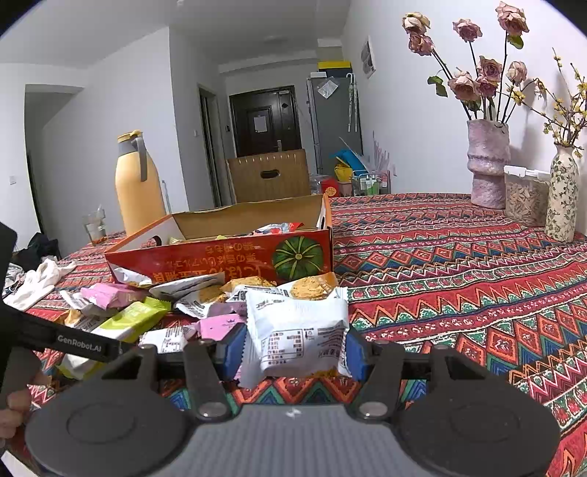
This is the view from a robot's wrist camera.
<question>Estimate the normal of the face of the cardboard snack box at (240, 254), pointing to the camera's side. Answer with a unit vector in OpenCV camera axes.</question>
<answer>x=-0.08, y=0.37, z=-0.93</answer>
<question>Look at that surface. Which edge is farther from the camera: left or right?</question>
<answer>left</answer>
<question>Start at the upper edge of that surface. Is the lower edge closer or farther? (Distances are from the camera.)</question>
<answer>farther</answer>
